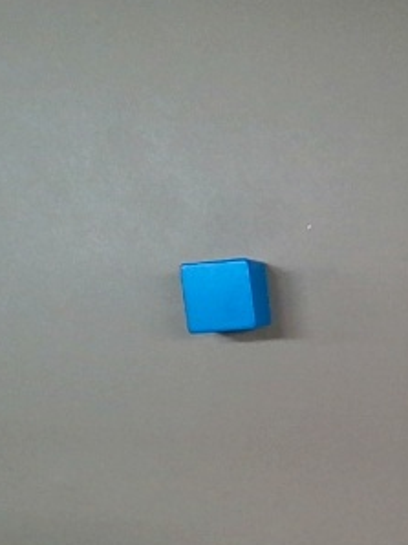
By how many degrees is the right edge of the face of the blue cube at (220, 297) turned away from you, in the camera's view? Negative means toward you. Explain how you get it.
Normal (right, down, forward): (-0.30, -0.03, -0.95)
Result: -16
